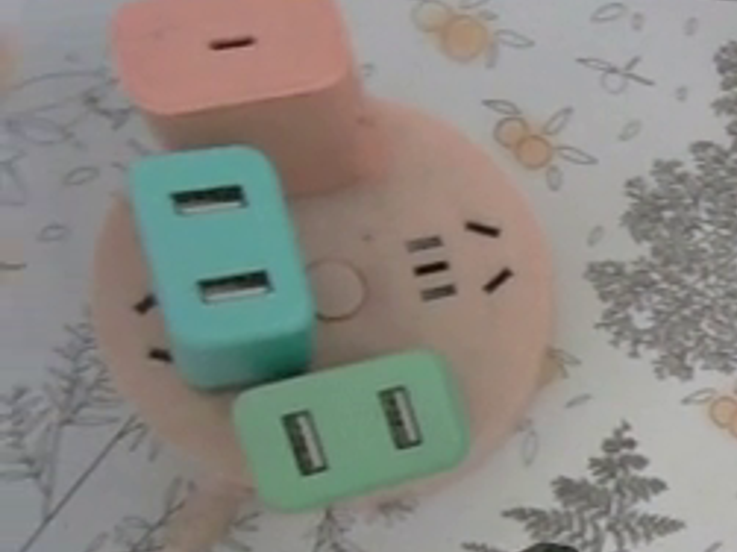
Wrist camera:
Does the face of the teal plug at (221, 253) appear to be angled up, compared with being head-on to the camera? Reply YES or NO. YES
